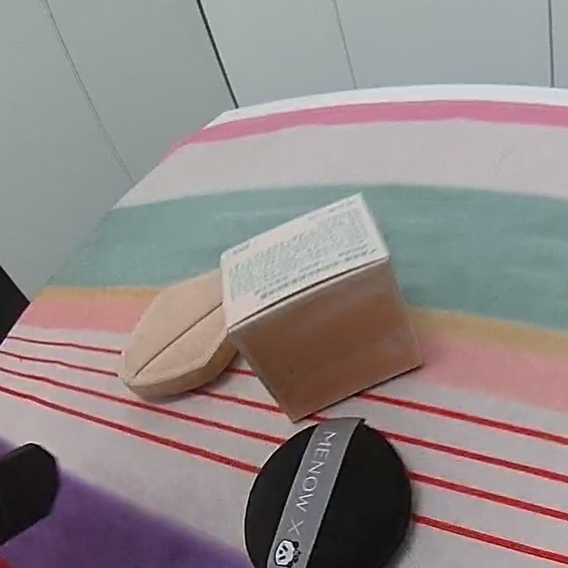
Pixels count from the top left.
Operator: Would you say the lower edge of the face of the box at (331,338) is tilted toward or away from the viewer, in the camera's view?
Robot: Away from the viewer
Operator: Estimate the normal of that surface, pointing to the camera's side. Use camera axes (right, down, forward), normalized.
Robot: [0.13, 0.57, -0.81]
